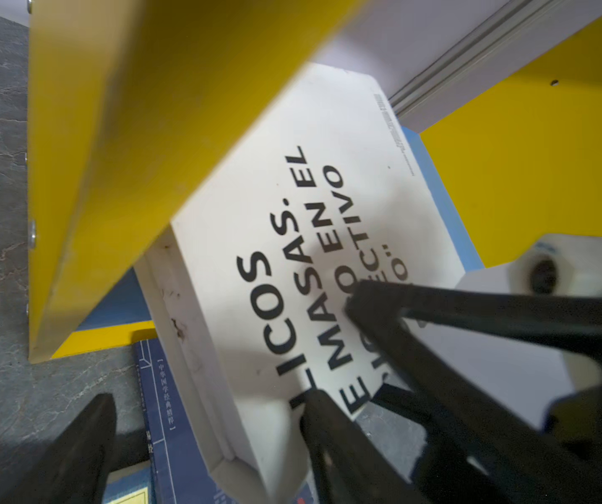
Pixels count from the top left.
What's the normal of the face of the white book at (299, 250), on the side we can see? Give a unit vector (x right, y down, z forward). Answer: x=0.71, y=-0.34, z=-0.62
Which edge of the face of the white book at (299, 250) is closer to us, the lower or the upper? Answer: the lower edge
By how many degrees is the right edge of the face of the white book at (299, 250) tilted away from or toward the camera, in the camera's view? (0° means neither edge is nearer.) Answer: 49° away from the camera
